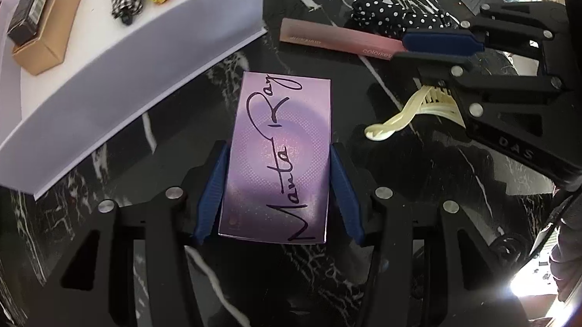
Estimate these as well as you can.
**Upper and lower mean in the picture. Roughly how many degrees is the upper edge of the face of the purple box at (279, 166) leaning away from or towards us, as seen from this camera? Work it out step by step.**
Normal (right, down, forward): (0.11, -0.17, -0.98)
Result: Away by 9 deg

